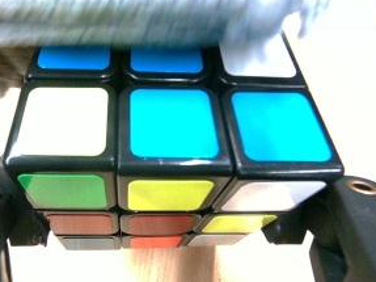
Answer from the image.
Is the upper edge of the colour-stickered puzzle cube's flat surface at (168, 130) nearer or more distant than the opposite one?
more distant
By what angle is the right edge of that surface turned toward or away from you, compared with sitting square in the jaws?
away by 2°
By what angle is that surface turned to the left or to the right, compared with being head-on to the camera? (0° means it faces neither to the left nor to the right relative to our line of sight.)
right by 10°
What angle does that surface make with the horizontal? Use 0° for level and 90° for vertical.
10°
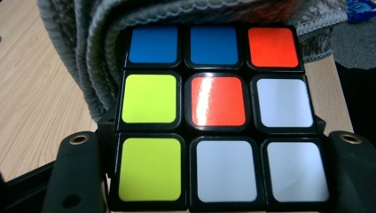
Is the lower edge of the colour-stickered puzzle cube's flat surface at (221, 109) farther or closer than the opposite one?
closer
